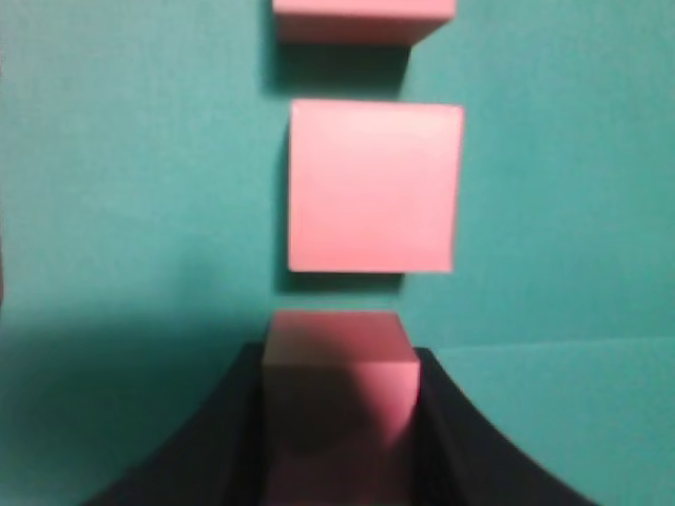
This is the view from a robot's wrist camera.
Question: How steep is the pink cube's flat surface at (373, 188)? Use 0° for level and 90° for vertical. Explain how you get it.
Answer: Normal (right, down, forward): (0.09, 0.23, -0.97)
Up: (0.11, 0.24, -0.97)
Result: 1 degree

